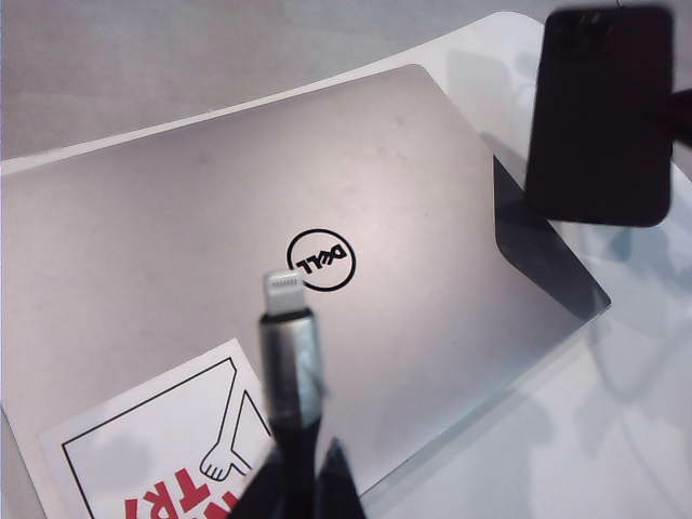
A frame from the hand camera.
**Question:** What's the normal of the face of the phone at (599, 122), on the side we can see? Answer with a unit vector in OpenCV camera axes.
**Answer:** x=-0.17, y=-0.21, z=-0.96

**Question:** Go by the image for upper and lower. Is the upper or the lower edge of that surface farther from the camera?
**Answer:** Upper.

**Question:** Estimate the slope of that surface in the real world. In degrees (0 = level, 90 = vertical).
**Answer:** 29°.

